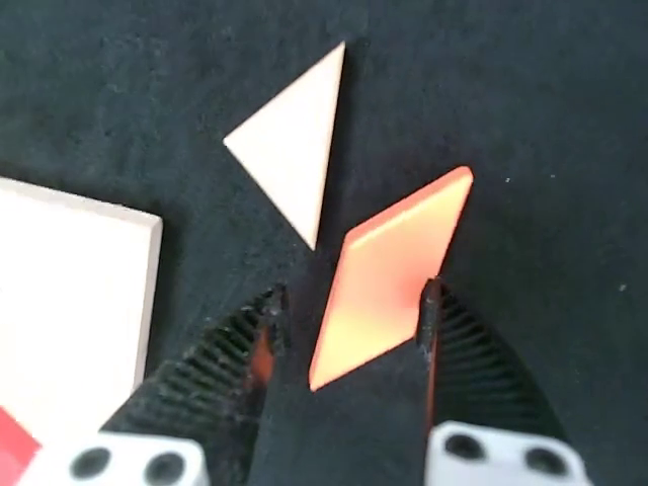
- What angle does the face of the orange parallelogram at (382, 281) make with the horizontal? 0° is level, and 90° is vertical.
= 3 degrees
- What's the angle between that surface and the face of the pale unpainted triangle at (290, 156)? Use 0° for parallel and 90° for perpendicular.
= 6 degrees
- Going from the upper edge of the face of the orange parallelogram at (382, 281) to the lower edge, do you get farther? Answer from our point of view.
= yes
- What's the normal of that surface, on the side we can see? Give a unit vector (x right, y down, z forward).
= x=0.05, y=0.42, z=-0.91
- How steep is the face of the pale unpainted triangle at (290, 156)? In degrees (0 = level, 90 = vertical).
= 4 degrees
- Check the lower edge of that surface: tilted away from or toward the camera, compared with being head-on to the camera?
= away
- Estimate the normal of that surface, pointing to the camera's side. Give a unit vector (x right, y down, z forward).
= x=-0.05, y=0.37, z=-0.93
